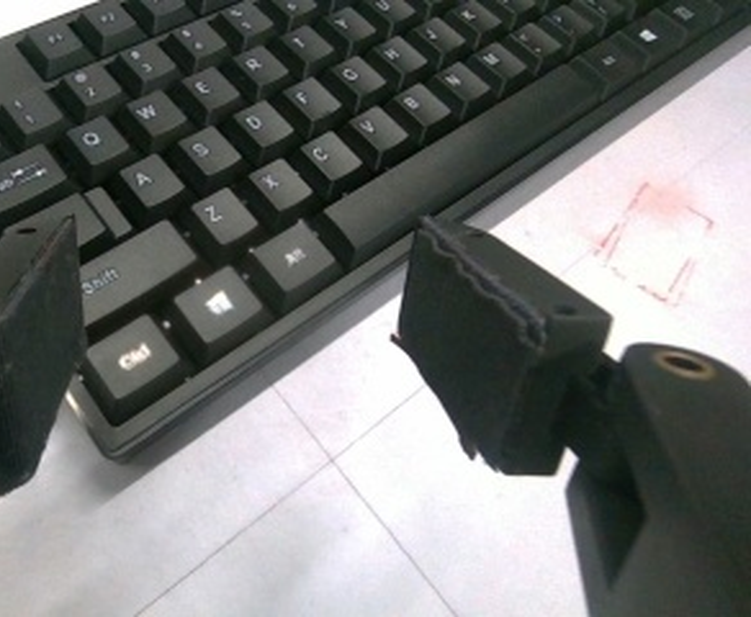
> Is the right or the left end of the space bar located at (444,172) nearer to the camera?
left
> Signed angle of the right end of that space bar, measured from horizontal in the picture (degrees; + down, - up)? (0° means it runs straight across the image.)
-32
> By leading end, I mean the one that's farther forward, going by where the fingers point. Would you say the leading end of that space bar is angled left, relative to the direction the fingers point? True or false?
false
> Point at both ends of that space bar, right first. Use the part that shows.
(592,81) and (326,245)
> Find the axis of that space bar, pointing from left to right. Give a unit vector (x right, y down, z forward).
x=0.68, y=-0.49, z=0.55
